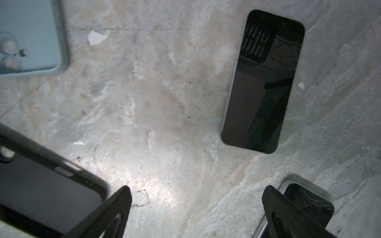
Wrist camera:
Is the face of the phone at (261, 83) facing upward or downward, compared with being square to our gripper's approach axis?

Up.

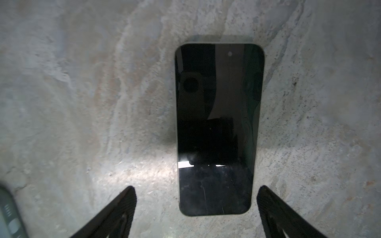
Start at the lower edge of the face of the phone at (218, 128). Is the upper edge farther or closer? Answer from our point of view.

Closer.

